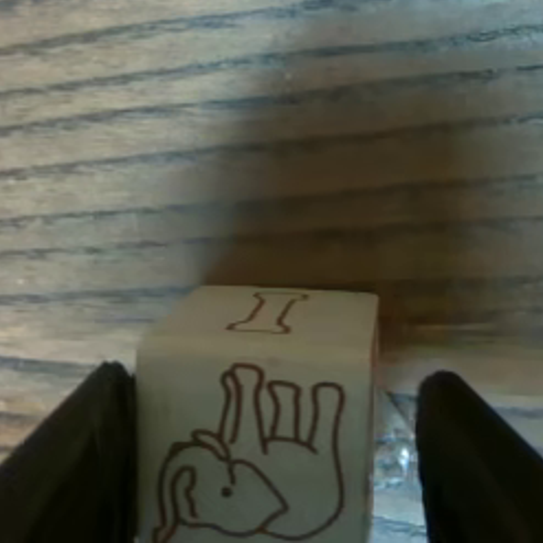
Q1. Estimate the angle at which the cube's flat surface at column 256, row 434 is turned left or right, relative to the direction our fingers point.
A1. left by 7°

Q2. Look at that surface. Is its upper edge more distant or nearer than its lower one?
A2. nearer

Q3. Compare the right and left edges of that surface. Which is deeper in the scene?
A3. the left edge

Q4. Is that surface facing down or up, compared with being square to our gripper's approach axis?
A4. up

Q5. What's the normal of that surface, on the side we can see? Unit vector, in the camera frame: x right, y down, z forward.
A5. (-0.14, 0.08, -0.99)

